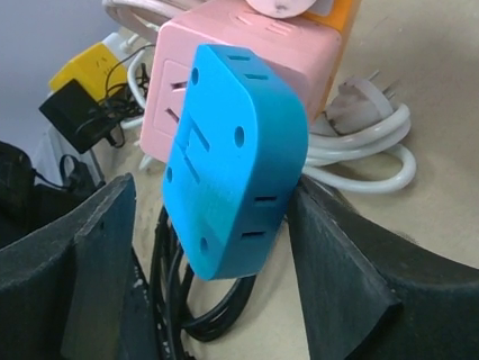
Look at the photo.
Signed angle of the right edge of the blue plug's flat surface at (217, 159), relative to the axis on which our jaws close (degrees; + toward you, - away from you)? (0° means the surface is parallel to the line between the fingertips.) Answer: 62
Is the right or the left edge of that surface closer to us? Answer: Right.
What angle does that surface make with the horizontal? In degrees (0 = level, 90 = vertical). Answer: 21°.
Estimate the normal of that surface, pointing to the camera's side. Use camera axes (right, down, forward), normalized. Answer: [-0.86, 0.02, -0.50]
